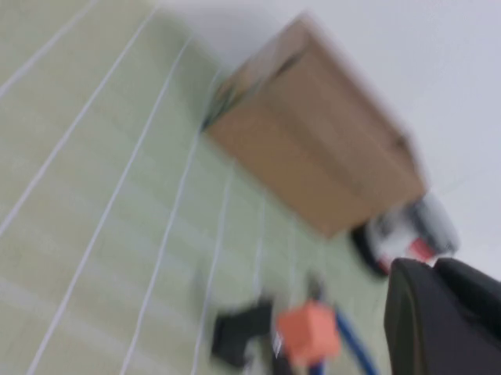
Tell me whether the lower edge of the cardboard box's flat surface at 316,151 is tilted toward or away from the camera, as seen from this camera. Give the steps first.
Normal (right, down, forward): [-0.16, 0.66, -0.74]
Result: away from the camera

